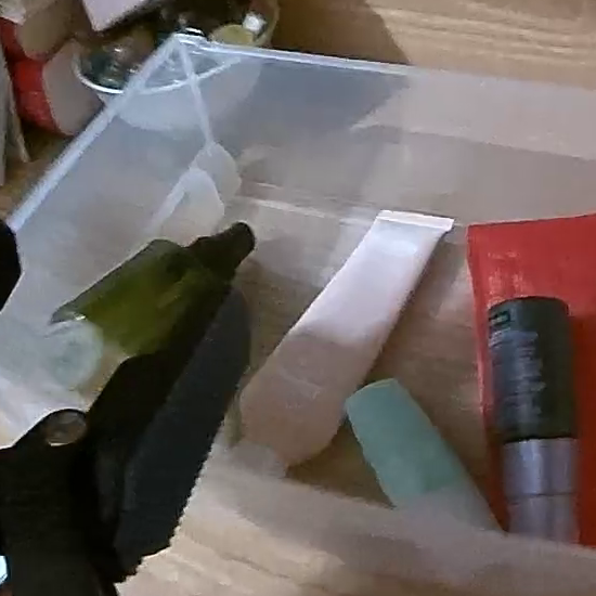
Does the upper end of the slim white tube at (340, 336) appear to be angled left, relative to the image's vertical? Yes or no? no
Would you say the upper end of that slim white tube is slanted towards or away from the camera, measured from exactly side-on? away
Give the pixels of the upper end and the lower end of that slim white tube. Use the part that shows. (425, 203) and (254, 468)
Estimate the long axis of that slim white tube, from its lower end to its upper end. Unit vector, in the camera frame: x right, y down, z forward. [0.52, -0.70, 0.49]
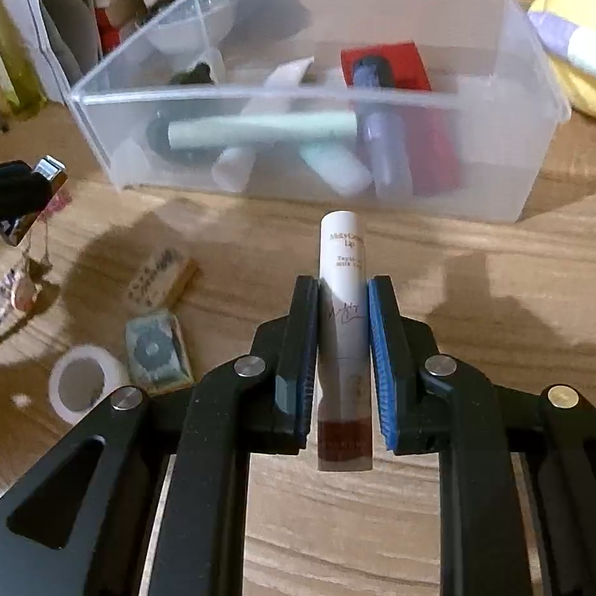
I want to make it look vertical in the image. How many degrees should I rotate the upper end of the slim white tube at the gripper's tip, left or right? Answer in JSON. {"turn": "right", "degrees": 2}
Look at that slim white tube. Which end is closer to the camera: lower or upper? the lower end
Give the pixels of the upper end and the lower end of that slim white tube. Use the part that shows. (340, 211) and (349, 471)
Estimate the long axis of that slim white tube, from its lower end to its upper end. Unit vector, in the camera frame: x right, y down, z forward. [0.02, -0.95, 0.30]
